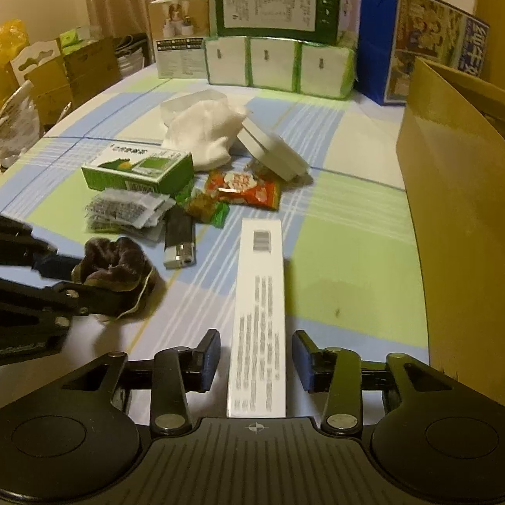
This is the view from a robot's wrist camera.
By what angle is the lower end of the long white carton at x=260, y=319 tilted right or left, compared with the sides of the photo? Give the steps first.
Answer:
Ends: lower x=256, y=418; upper x=263, y=218
Result: 2 deg left
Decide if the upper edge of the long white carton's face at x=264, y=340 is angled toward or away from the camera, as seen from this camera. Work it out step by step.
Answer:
Normal (right, down, forward): x=-0.02, y=-0.67, z=-0.74
Result: away from the camera
